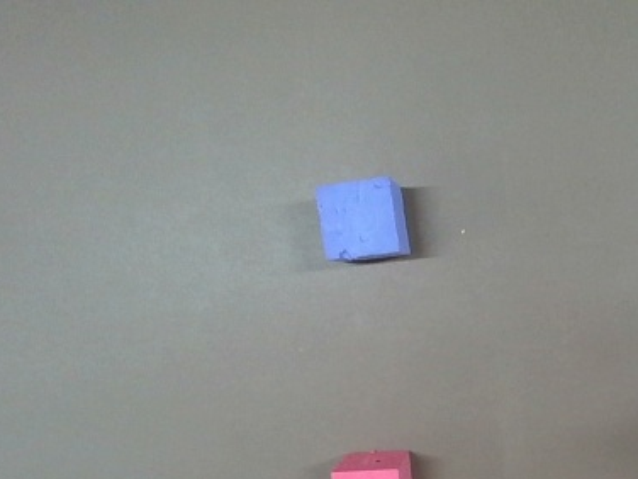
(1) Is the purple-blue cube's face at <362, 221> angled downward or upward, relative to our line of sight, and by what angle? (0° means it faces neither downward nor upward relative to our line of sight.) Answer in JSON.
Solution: {"direction": "up", "degrees": 4}
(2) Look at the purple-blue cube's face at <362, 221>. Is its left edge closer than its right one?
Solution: no
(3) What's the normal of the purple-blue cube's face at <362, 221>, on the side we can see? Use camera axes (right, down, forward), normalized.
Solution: [-0.28, -0.04, -0.96]
